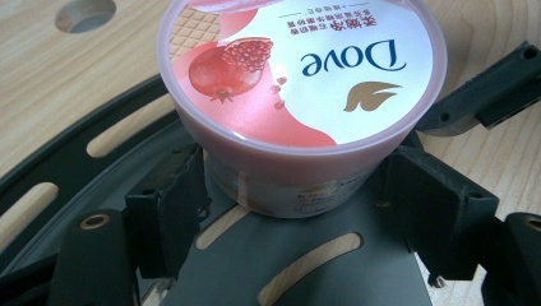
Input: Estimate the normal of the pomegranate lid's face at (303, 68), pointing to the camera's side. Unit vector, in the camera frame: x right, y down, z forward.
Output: (0.00, -0.46, -0.89)
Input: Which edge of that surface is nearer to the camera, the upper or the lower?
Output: lower
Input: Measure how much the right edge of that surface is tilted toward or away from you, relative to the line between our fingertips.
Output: 0°
